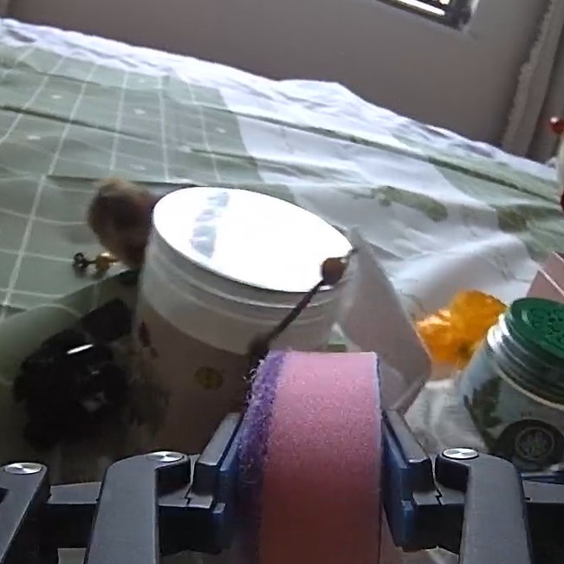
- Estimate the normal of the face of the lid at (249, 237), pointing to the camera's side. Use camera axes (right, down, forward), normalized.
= [0.24, -0.82, -0.52]
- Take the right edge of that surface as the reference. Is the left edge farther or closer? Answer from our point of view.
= closer
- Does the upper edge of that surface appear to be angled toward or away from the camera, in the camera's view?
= away
